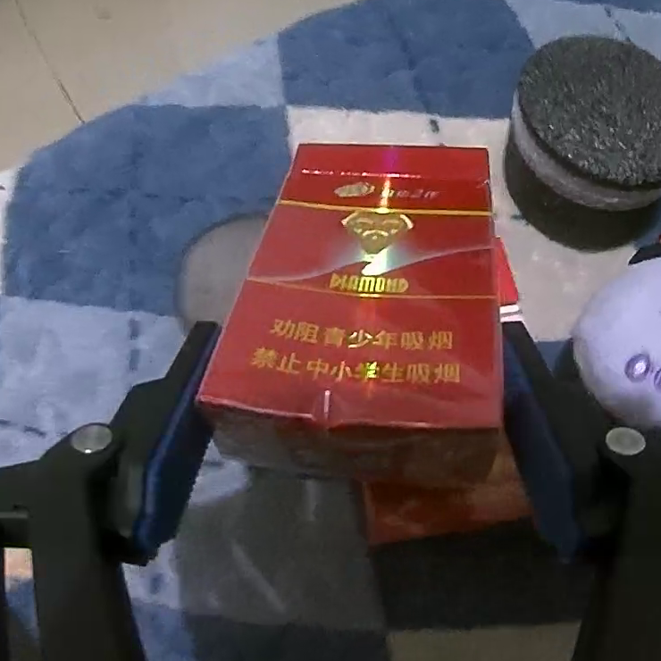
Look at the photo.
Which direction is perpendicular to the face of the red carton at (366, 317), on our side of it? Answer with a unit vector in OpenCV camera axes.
(-0.08, -0.60, -0.80)
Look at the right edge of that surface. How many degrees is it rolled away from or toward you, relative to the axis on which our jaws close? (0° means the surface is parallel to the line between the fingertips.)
3° toward
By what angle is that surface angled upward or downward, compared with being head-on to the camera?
38° up
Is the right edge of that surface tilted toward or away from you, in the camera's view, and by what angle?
2° toward
